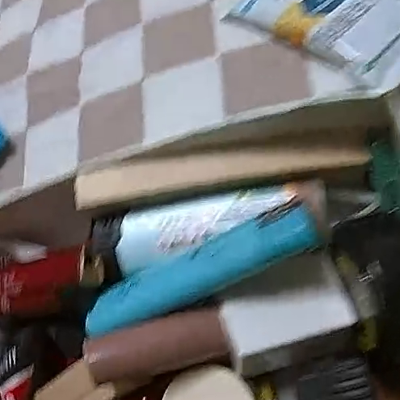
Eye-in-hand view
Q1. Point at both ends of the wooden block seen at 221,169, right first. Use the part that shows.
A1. 369,155 and 74,194

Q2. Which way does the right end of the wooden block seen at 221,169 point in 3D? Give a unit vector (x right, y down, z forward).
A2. x=0.98, y=-0.13, z=-0.15

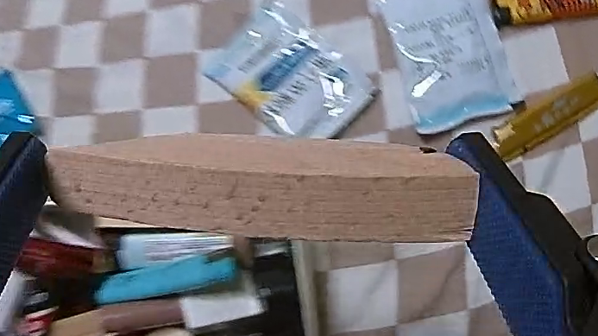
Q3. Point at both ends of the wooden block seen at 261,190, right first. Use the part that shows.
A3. 476,190 and 46,168

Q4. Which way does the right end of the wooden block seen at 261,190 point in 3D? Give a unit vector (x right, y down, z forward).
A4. x=1.00, y=0.04, z=-0.01

